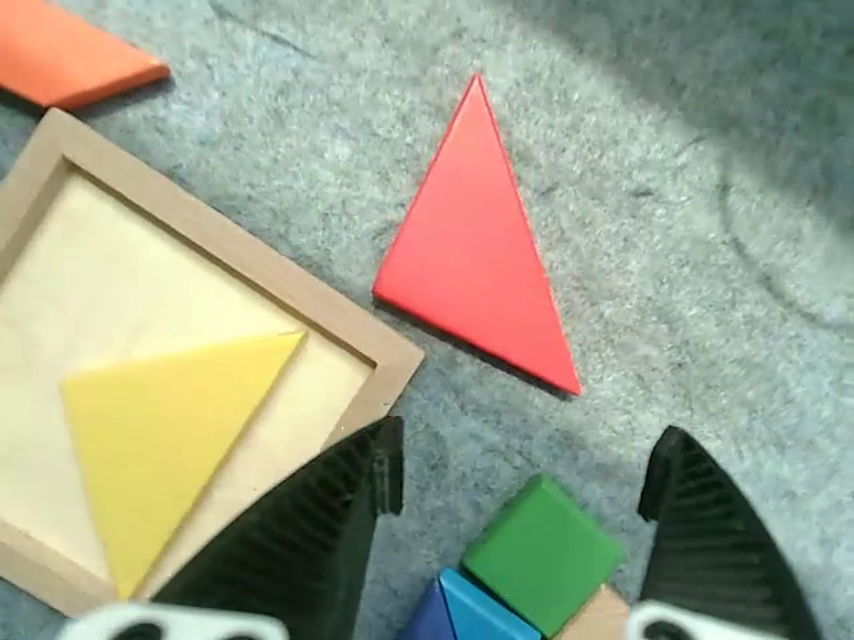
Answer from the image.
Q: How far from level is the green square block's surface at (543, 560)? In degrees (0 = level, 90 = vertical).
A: 3°.
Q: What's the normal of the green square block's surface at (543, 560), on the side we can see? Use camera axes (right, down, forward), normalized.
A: [-0.01, 0.03, -1.00]
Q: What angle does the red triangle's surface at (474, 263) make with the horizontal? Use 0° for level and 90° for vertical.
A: 1°.
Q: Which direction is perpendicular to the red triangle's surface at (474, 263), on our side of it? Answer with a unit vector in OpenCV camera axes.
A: [0.03, 0.10, -0.99]
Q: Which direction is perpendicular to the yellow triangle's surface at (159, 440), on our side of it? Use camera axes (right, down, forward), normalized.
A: [0.05, 0.06, -1.00]
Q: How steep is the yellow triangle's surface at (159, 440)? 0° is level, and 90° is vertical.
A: 2°.
